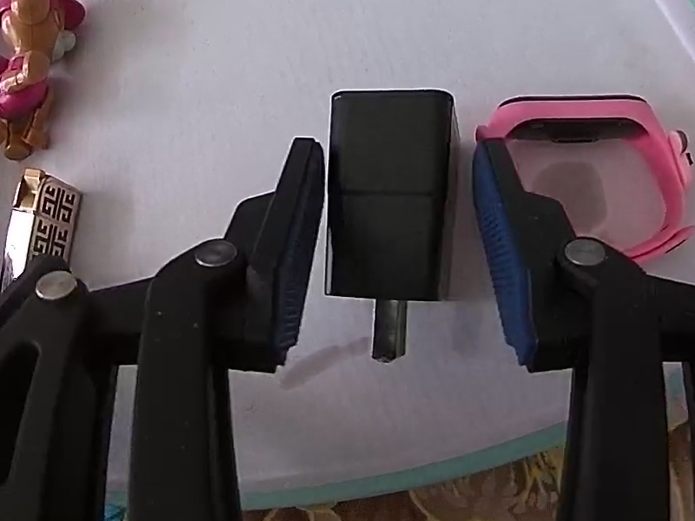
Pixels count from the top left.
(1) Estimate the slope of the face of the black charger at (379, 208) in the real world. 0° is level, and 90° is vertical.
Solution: 9°
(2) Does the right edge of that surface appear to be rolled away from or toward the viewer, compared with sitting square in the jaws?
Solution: Toward
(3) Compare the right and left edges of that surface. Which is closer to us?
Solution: Right
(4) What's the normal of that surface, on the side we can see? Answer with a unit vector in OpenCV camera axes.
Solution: (-0.22, 0.04, -0.97)
